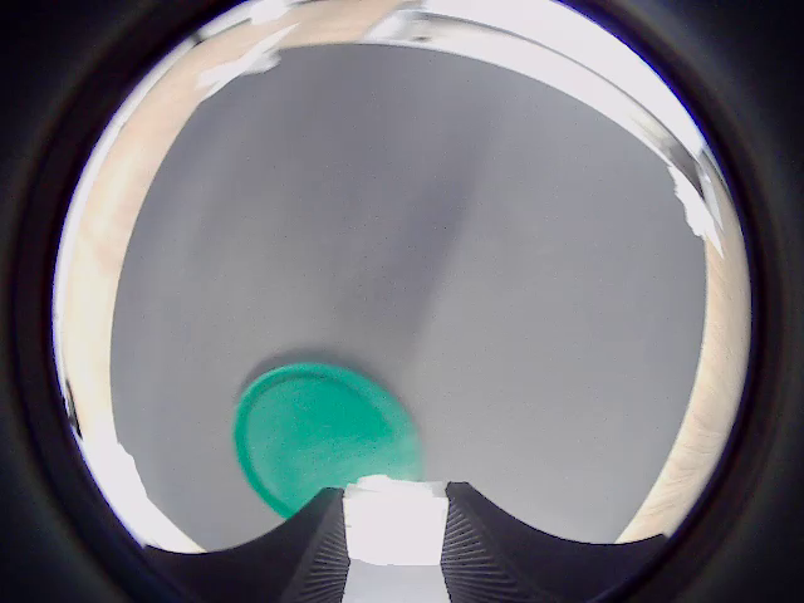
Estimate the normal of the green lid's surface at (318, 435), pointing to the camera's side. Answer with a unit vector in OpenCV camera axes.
x=-0.06, y=-0.10, z=-0.99
